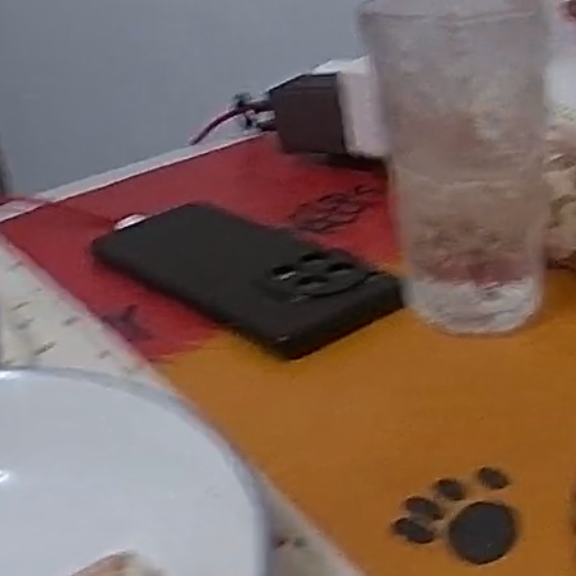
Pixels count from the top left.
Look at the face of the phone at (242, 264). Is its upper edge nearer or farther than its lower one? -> Farther
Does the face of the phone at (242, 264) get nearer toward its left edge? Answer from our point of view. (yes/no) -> No
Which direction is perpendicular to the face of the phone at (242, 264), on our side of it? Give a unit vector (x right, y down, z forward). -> [-0.12, -0.89, -0.44]
